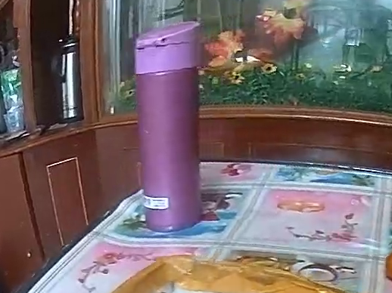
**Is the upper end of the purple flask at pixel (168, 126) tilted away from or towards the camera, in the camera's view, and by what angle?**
towards by 10 deg

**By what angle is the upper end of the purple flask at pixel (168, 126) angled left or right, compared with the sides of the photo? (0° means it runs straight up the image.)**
left by 4 deg

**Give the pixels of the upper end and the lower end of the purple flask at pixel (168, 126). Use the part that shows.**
(164, 24) and (177, 230)

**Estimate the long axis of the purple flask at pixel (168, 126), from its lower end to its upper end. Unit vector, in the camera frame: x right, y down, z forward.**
[-0.09, -0.97, -0.21]

